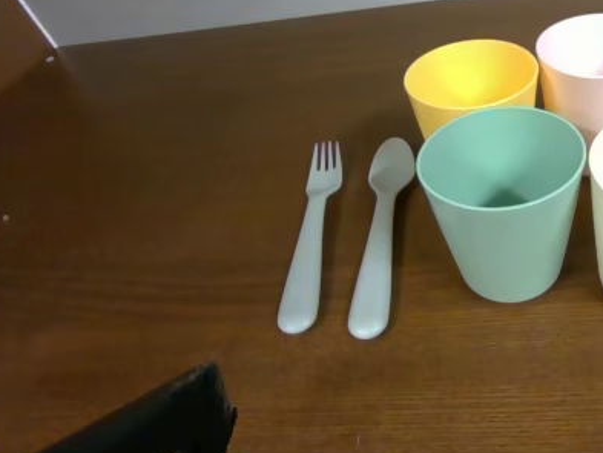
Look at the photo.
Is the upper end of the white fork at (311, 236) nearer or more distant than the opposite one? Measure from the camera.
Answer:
More distant
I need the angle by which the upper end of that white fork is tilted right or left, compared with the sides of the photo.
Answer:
Right by 11°
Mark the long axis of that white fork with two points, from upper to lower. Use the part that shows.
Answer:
(330, 142) and (292, 334)
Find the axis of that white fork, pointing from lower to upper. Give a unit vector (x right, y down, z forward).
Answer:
x=0.15, y=-0.71, z=0.68
